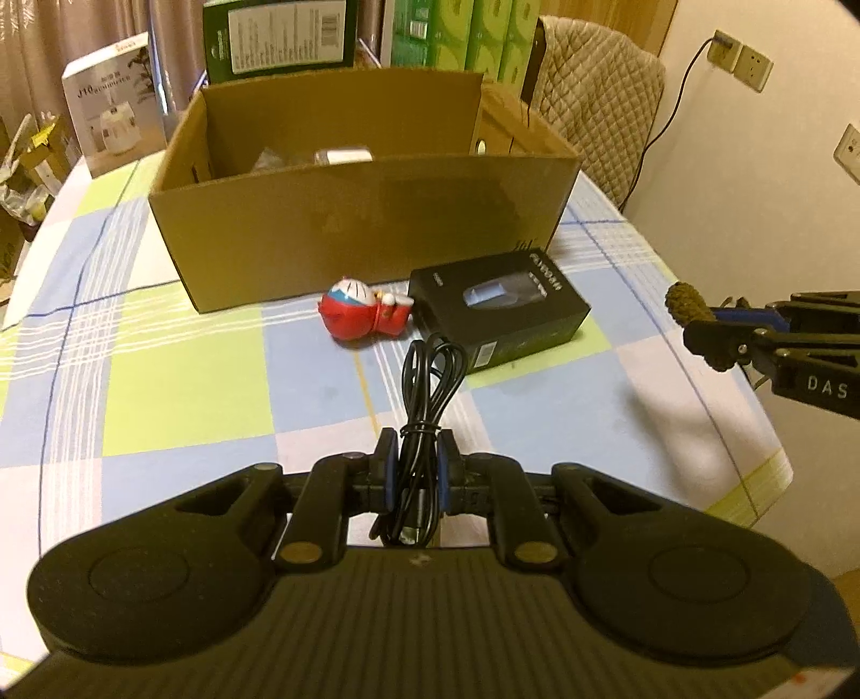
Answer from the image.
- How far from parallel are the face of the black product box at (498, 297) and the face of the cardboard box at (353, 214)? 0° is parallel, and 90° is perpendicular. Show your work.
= Normal (right, down, forward): x=0.13, y=-0.55, z=-0.83
Other normal: x=0.29, y=0.82, z=-0.49
Result: 90 deg
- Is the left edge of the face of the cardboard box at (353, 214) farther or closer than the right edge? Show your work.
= Normal (right, down, forward): x=0.29, y=0.82, z=-0.49
Result: Closer
